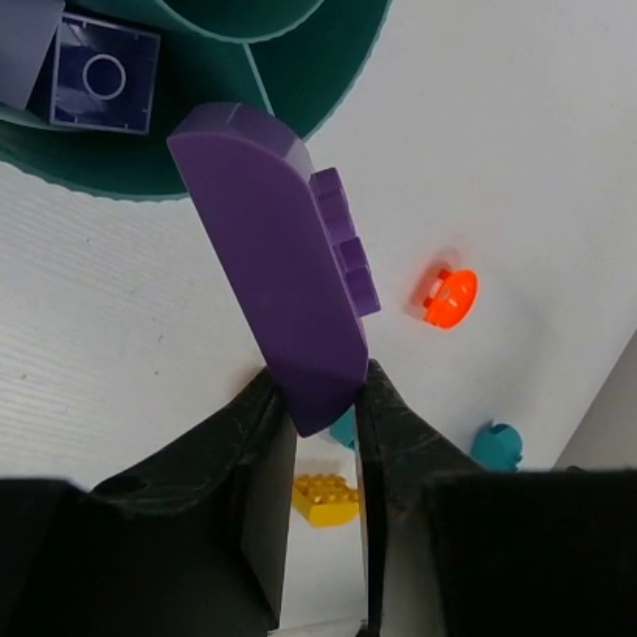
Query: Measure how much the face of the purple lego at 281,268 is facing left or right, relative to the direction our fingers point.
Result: Left by 2 deg.
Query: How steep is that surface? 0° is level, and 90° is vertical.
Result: 44 deg.
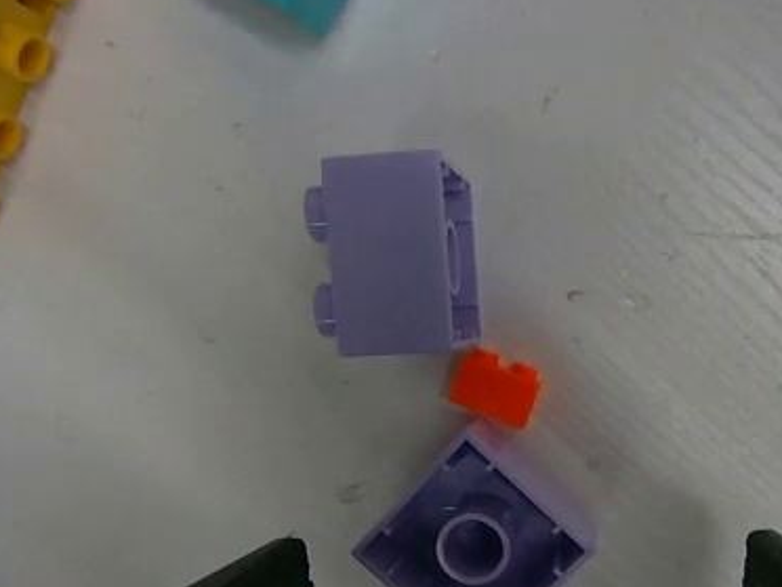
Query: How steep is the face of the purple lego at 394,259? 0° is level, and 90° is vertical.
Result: 1 deg.
